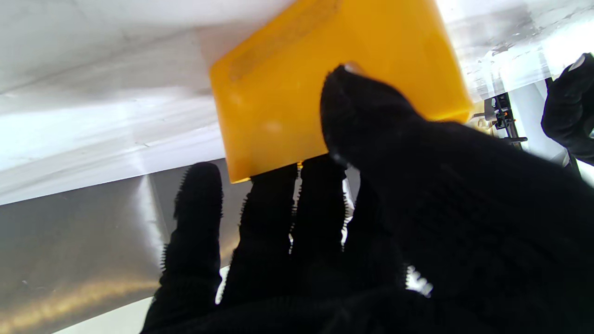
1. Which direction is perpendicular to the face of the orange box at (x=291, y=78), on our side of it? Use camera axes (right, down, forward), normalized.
(-0.52, 0.07, -0.85)
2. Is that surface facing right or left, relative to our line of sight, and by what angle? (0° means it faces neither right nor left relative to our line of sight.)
33 degrees left
